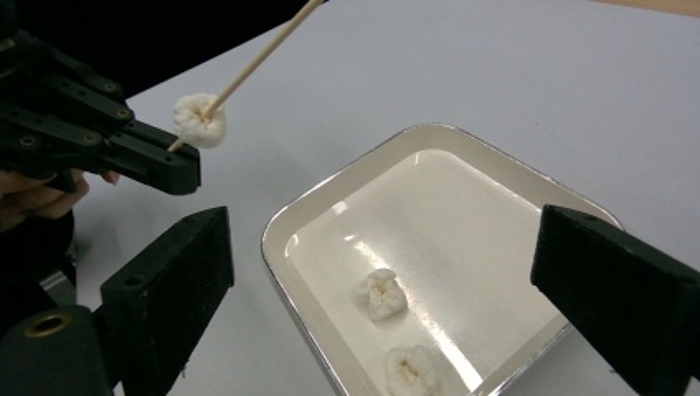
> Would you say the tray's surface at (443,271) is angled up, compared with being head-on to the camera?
yep
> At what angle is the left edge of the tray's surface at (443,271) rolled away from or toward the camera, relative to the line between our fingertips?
away from the camera by 14°
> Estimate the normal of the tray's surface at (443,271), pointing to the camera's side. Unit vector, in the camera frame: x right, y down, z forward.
[-0.24, -0.66, -0.71]
